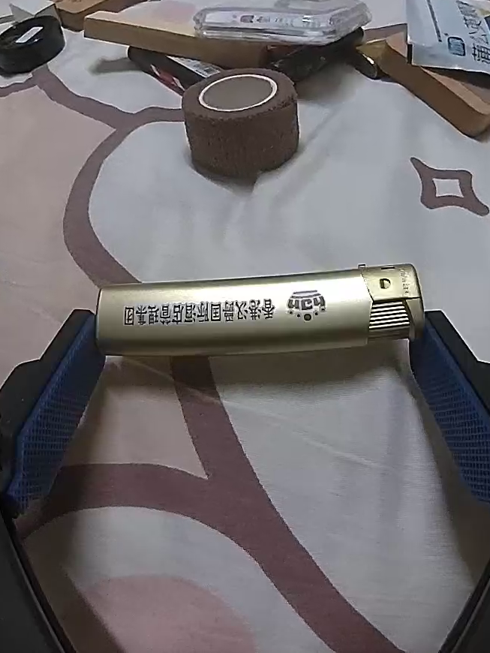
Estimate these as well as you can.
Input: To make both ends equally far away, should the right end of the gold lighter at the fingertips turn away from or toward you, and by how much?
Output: Turn it 4 deg away from me
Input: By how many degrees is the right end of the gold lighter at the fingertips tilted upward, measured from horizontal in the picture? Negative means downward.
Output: 4
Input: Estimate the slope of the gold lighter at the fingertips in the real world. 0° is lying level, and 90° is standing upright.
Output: 2 deg
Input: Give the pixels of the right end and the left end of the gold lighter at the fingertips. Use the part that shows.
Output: (423, 300) and (95, 322)
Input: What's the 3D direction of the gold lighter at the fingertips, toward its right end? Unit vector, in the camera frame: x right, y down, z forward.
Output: [0.99, -0.06, -0.09]
